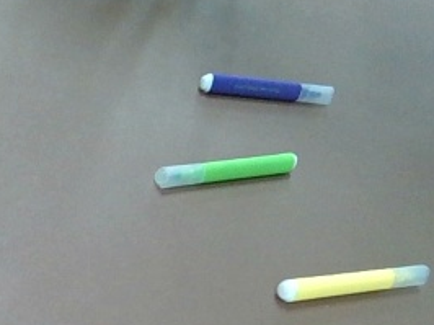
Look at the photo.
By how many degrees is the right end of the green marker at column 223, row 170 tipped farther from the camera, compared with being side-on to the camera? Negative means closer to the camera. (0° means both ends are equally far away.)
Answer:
41
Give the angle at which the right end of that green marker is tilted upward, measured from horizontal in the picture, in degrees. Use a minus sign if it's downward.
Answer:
7
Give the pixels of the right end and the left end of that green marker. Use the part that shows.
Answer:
column 296, row 162 and column 155, row 178
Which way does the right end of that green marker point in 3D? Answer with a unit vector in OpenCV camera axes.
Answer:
(0.77, -0.05, 0.64)
